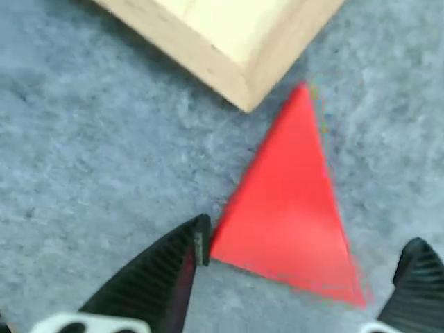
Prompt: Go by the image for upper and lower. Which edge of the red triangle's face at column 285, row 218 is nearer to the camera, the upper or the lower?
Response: the upper edge

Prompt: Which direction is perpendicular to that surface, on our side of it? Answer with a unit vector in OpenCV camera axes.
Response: (-0.03, 0.35, -0.93)

